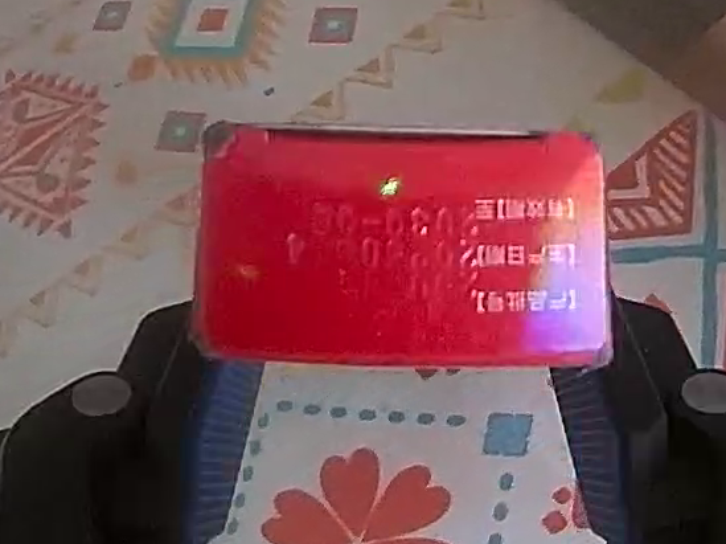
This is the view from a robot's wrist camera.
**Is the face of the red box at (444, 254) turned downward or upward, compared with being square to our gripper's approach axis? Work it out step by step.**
Normal (right, down, forward): (0.03, 0.09, -1.00)
Fingers: (0.04, -0.54, 0.84)
Result: Up

